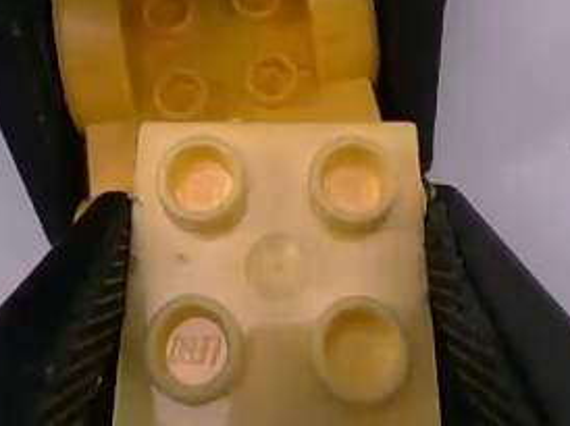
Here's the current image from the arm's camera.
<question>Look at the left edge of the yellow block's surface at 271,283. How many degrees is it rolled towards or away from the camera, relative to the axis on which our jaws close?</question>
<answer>Towards the camera by 2 degrees</answer>
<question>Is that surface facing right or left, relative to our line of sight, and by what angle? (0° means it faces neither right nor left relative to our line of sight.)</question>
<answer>Right by 1 degree</answer>
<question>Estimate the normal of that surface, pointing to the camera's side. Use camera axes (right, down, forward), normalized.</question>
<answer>x=0.03, y=-0.17, z=-0.99</answer>
